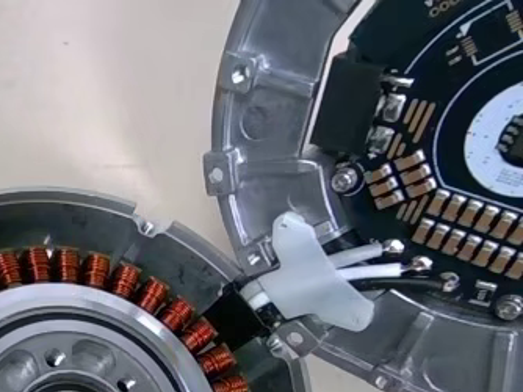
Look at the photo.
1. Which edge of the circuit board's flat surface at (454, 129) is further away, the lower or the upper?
the lower edge
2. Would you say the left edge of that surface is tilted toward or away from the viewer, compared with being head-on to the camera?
away from the viewer
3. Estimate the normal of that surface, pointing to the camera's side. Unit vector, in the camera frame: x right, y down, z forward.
x=-0.38, y=0.25, z=-0.89
